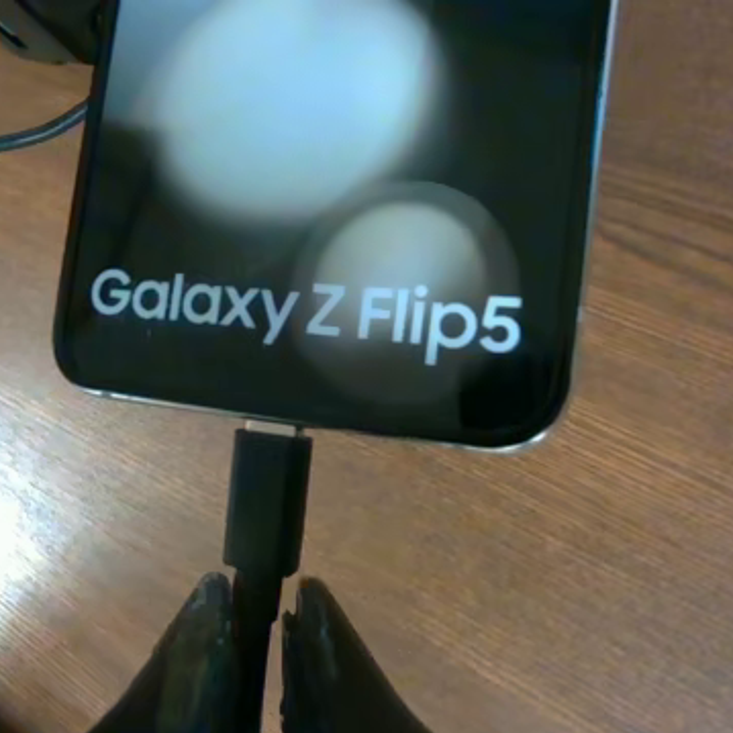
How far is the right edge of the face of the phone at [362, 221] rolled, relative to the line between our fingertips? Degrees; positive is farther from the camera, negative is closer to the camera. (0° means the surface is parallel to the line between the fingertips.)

-14

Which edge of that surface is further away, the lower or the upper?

upper

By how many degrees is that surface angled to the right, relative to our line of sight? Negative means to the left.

-7

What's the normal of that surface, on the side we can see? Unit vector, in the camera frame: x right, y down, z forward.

x=-0.11, y=-0.13, z=-0.98

